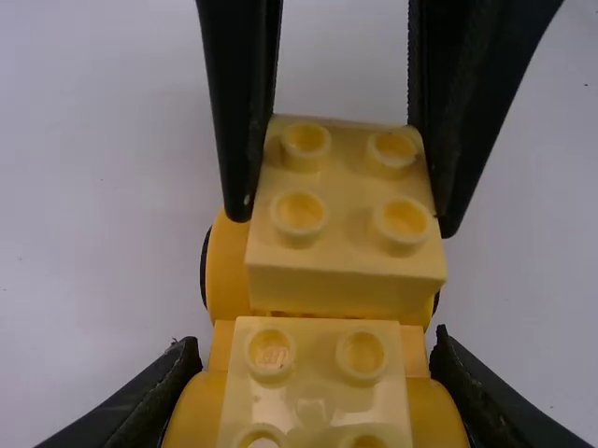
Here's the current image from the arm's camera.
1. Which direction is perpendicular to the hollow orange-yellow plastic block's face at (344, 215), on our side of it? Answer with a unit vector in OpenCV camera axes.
x=0.02, y=-0.49, z=-0.87
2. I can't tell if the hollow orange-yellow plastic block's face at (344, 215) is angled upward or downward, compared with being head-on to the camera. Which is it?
upward
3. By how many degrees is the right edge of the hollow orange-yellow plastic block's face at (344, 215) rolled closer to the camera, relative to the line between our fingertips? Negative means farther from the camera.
-3
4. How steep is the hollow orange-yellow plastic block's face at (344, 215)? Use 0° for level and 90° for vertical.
7°
